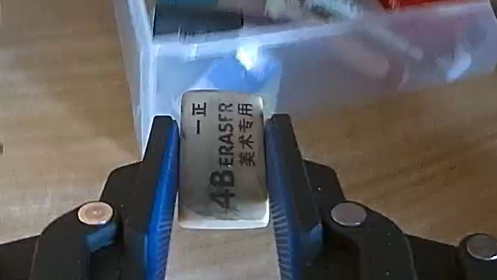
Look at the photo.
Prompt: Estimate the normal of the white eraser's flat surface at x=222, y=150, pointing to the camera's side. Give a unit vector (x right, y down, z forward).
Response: x=0.04, y=-0.35, z=-0.93

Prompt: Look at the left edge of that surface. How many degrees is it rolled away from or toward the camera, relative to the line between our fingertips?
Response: 1 deg away.

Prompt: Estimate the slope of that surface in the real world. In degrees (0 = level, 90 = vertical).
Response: 14 deg.

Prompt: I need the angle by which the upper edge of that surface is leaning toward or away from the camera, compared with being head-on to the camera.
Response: 19 deg away.

